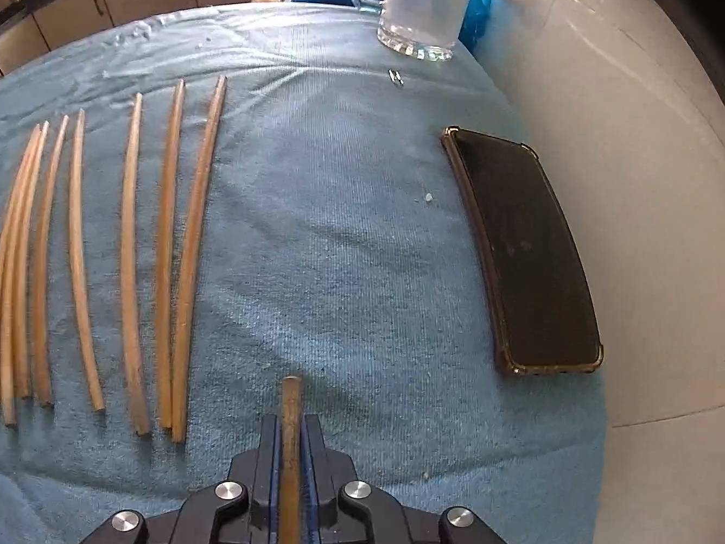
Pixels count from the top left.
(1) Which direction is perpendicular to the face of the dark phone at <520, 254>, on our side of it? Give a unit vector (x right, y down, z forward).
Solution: [0.14, -0.45, -0.88]
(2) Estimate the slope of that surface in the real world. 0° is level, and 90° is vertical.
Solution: 4°
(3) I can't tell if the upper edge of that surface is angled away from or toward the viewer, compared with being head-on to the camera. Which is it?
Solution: Away
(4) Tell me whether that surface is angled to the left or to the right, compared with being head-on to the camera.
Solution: Right
